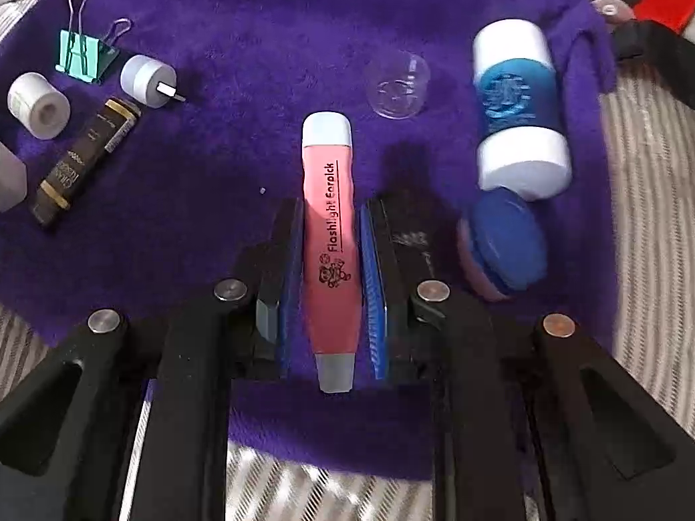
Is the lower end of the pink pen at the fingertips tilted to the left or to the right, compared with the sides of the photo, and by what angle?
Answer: 2 degrees right
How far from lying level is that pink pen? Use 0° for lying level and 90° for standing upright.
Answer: 5 degrees
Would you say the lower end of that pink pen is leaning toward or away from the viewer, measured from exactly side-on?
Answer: Toward
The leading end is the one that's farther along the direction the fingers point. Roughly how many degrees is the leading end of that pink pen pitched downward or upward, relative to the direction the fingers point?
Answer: 44 degrees up
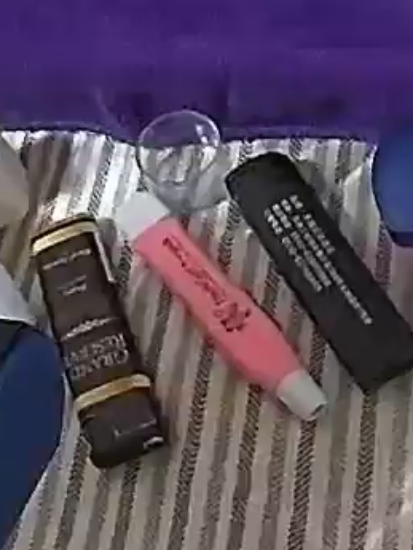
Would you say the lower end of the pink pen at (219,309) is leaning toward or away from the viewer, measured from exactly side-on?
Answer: Toward
